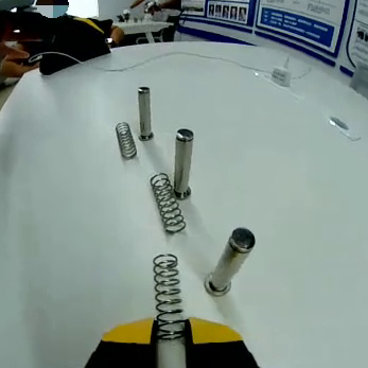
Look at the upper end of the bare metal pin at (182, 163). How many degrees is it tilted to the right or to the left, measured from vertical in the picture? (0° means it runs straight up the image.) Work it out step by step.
Ends: upper (185, 128); lower (180, 198)
Result: 4 degrees right
